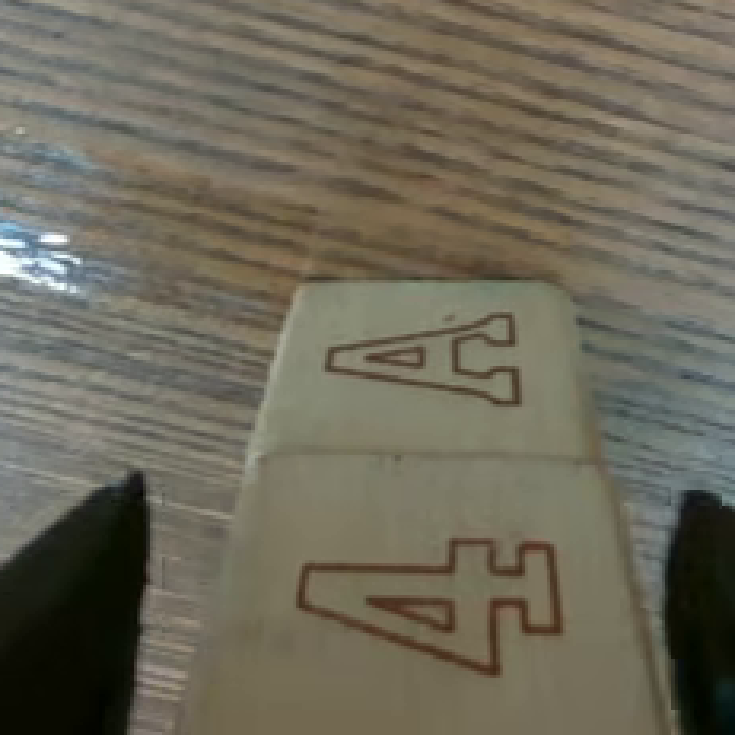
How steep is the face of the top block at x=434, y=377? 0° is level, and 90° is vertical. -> 89°
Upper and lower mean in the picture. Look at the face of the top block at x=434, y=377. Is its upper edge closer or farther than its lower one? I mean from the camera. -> Farther
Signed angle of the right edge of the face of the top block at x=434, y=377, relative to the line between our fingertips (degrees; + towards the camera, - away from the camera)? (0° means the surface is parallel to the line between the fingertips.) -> 0
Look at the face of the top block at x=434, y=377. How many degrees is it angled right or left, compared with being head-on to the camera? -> Right by 3°
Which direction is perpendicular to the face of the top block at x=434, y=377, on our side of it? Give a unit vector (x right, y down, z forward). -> x=0.00, y=-0.84, z=-0.54
